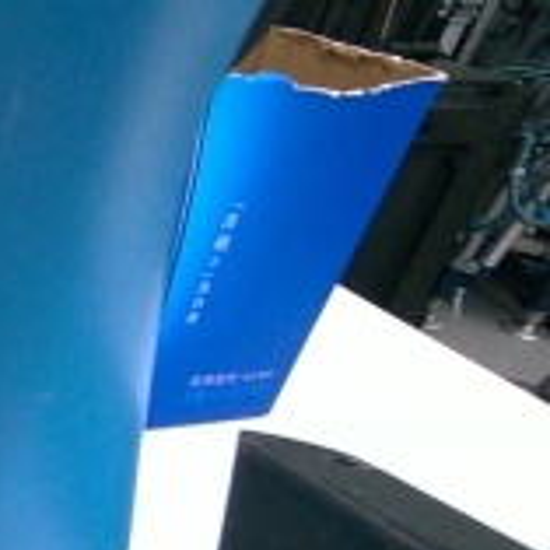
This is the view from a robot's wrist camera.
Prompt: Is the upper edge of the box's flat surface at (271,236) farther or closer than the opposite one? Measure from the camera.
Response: closer

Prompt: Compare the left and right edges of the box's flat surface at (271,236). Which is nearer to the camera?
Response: the left edge

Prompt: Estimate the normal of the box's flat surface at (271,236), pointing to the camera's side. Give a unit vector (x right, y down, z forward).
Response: (0.64, 0.46, -0.62)

